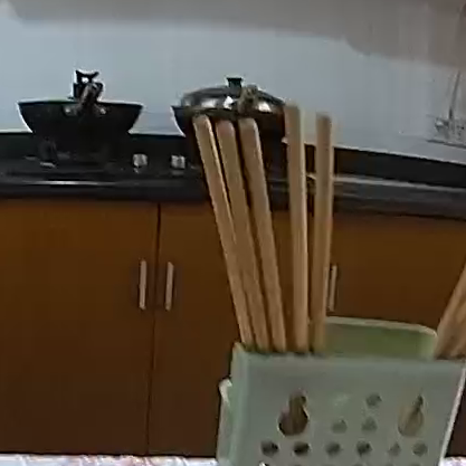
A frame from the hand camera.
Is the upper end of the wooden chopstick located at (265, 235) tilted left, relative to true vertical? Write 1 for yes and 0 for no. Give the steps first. Ends: upper (247, 118); lower (279, 352)
Axis, lower to upper (right, down, forward): (-0.14, -0.84, -0.52)
Up: (0.08, -0.99, -0.12)
Result: 1
